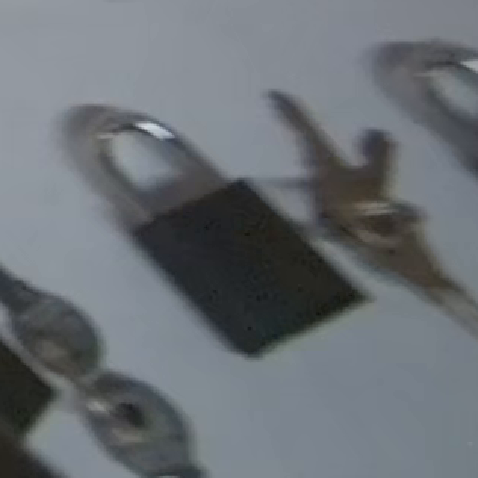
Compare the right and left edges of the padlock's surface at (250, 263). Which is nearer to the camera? Left.
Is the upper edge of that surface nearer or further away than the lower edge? Further away.
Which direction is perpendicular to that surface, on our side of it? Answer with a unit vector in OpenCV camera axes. (0.49, -0.44, -0.75)
